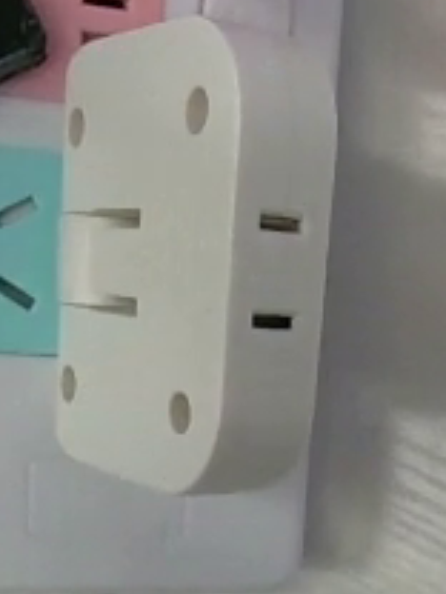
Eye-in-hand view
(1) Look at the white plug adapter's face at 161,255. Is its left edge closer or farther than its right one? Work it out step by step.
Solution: Normal (right, down, forward): [-0.83, -0.05, -0.56]
Result: Farther.
